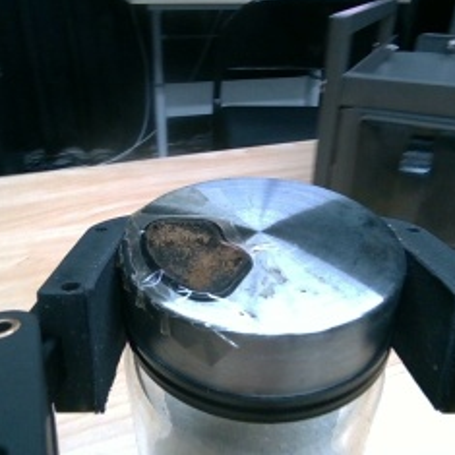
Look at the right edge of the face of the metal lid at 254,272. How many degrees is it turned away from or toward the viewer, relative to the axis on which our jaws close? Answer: 0 degrees.
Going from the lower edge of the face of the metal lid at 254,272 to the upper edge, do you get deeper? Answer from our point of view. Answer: Yep.
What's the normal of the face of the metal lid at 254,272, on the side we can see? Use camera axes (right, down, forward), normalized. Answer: (0.03, -0.81, -0.59)
